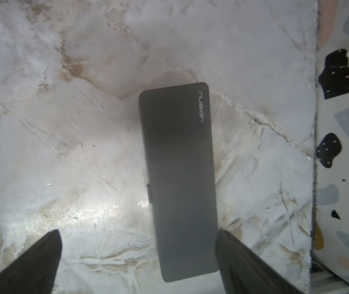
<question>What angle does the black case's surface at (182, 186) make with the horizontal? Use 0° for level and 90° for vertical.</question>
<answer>1°</answer>
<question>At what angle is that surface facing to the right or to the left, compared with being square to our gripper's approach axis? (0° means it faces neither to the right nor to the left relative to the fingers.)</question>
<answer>right by 6°</answer>
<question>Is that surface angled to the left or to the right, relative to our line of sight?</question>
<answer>right</answer>
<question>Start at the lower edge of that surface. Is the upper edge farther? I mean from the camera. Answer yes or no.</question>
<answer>no</answer>
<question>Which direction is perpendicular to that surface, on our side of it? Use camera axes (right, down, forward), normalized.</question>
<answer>[0.29, 0.14, -0.94]</answer>
